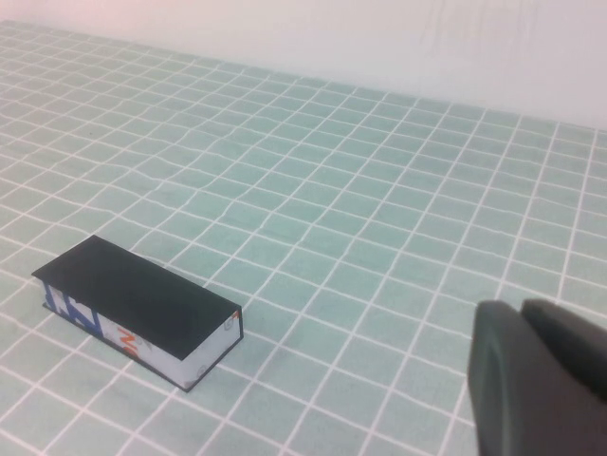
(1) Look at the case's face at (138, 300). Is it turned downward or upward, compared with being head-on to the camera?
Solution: up
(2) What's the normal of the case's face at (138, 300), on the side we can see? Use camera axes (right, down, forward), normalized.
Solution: (0.01, -0.79, -0.61)
